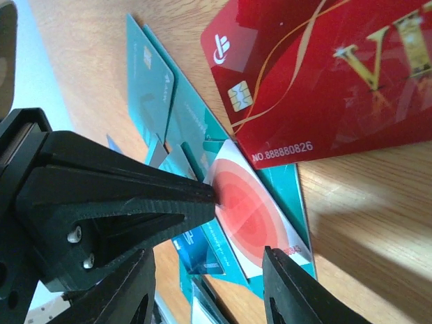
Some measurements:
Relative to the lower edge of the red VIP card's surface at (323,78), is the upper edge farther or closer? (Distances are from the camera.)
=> closer
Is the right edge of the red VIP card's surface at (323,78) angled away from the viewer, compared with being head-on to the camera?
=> no
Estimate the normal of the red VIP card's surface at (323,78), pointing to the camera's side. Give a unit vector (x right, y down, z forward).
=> x=-0.80, y=0.33, z=-0.50
